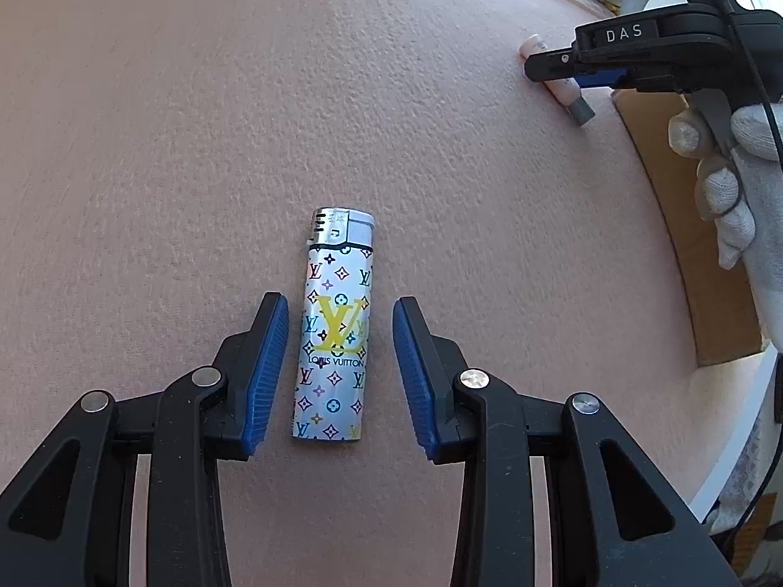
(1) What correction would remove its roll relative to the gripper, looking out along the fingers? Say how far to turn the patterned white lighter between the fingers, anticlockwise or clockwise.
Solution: turn it 5 degrees anticlockwise
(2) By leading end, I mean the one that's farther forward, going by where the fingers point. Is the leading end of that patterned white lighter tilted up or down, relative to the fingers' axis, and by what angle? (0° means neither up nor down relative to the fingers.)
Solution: 50 degrees up
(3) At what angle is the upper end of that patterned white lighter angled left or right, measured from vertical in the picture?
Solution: 4 degrees right
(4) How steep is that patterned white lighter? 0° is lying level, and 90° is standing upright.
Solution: 1 degree
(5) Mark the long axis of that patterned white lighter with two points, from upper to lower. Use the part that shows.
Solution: (344,208) and (326,440)
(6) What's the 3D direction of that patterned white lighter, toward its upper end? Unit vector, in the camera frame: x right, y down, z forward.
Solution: x=0.03, y=-0.98, z=0.20
